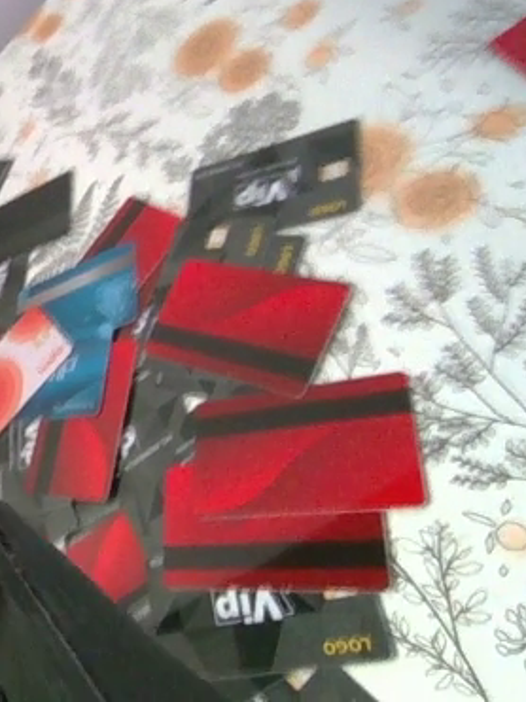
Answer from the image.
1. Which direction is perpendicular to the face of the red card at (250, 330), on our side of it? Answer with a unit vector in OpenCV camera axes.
[-0.46, -0.41, -0.79]
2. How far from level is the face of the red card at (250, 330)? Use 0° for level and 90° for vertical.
0°.
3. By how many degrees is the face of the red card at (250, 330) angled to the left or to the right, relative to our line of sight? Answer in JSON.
{"direction": "left", "degrees": 31}
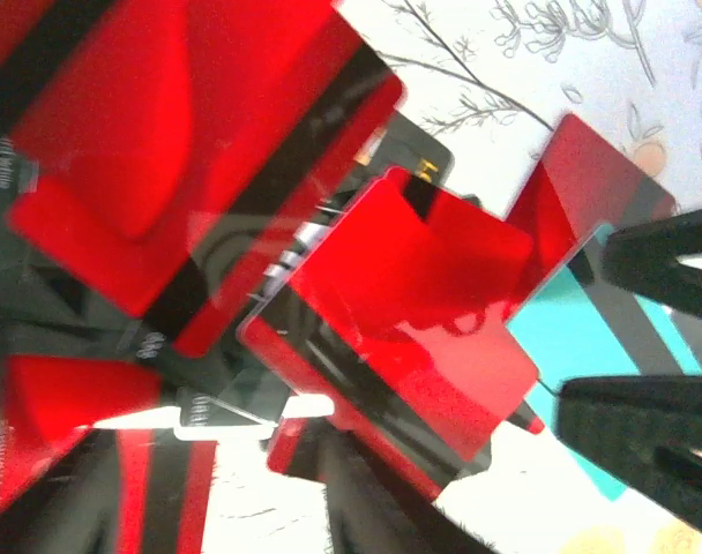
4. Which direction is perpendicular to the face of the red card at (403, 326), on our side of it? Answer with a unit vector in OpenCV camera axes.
[0.49, 0.18, -0.85]
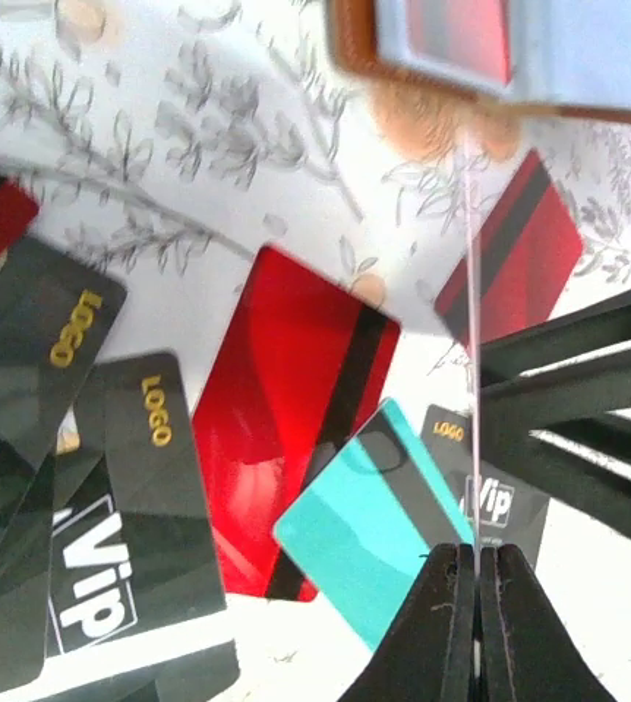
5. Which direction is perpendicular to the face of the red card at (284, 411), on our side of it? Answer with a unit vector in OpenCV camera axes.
[0.59, 0.03, -0.81]
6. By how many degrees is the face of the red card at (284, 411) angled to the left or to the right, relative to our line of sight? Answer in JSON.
{"direction": "right", "degrees": 34}
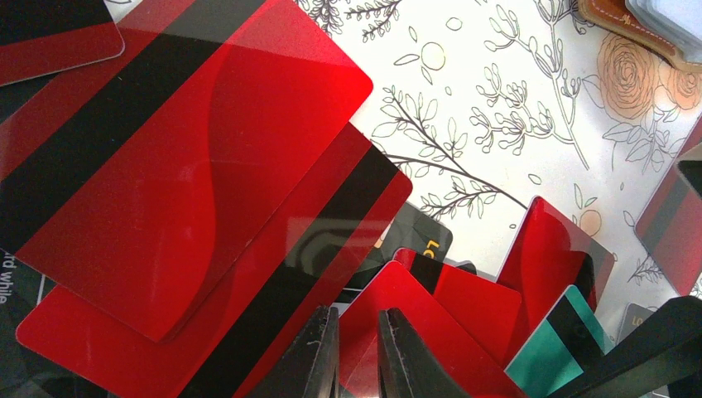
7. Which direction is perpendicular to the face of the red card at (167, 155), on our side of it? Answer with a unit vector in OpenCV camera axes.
[0.37, 0.00, -0.93]
